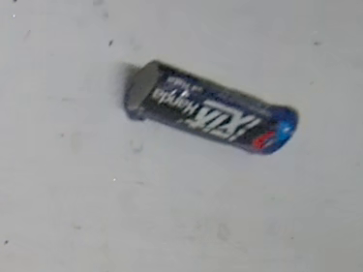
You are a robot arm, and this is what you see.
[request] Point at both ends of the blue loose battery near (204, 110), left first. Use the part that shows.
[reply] (124, 83) and (291, 138)
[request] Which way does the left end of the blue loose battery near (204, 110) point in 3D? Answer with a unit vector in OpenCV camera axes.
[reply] (-0.73, -0.34, -0.59)
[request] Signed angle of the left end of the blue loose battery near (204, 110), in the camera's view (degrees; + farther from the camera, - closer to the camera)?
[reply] -37
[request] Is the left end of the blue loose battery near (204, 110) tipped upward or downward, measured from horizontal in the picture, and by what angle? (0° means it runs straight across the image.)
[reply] upward by 18 degrees
